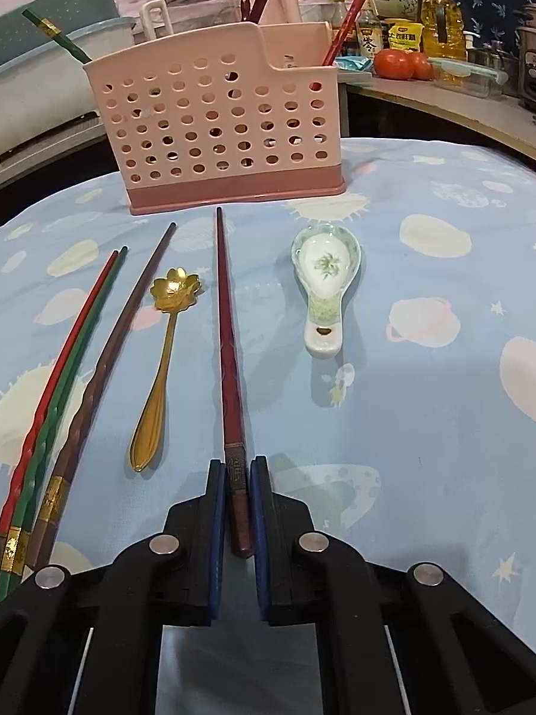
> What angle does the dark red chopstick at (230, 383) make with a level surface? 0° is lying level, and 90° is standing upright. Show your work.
Ends: upper (219, 208); lower (243, 558)
Axis, lower to upper (right, down, forward): (-0.12, -0.71, 0.69)
Up: (-0.11, -0.66, -0.74)
Result: 2°
